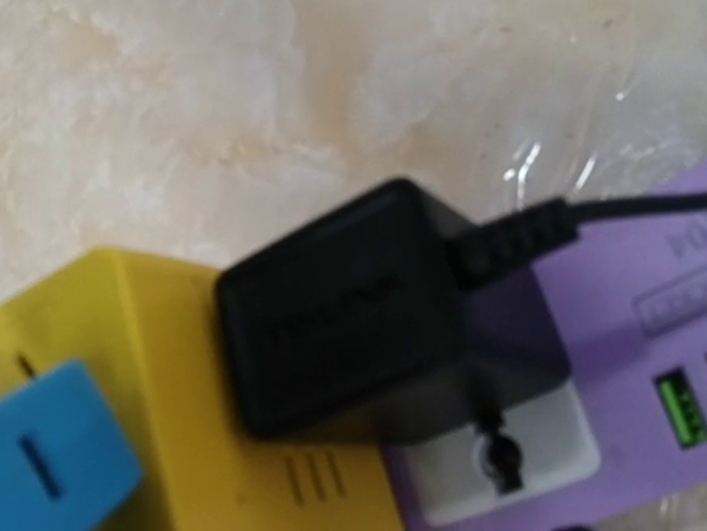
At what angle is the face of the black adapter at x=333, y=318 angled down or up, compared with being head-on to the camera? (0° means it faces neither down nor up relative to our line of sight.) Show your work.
Normal (right, down, forward): x=-0.49, y=-0.19, z=-0.85
Result: Up by 9°.
